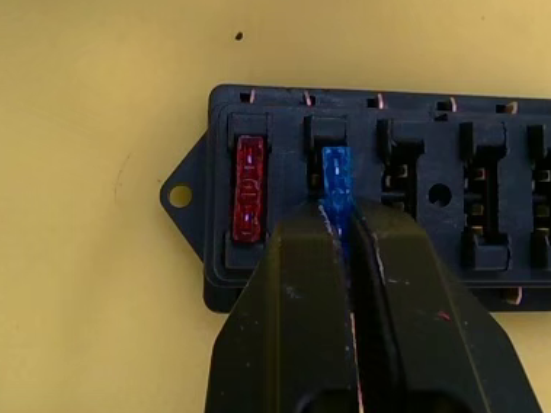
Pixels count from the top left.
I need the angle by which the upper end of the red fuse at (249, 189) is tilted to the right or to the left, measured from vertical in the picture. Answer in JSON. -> {"direction": "right", "degrees": 2}
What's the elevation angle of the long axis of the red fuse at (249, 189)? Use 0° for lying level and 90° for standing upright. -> 0°
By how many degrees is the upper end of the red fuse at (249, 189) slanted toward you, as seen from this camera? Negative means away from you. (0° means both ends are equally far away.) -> -4
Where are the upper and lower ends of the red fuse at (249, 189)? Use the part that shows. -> (250, 135) and (247, 243)
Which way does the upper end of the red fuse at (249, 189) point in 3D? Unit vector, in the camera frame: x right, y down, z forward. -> [0.02, -1.00, 0.04]
